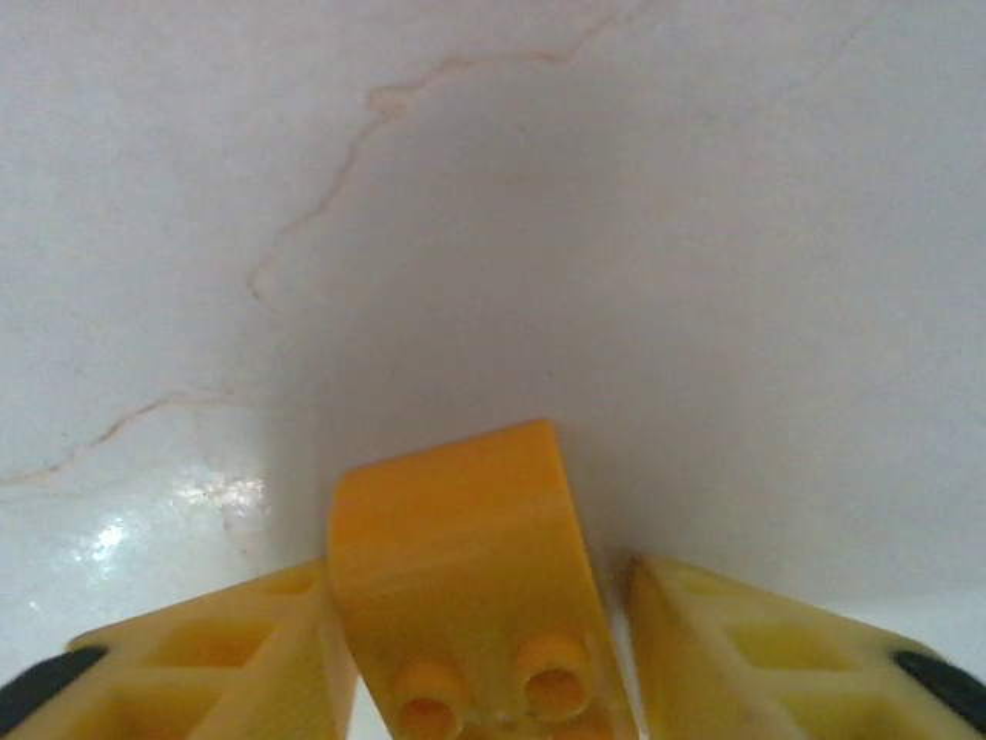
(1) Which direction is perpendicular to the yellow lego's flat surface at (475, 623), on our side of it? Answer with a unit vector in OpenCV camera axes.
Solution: (0.02, 0.36, -0.93)
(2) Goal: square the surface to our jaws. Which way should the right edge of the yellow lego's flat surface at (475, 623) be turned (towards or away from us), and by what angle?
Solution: turn it towards us by 1 degree
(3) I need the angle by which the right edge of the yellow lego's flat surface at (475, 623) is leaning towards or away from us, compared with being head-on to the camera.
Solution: 0 degrees
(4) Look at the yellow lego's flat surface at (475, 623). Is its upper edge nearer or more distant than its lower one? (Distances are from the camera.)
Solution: nearer
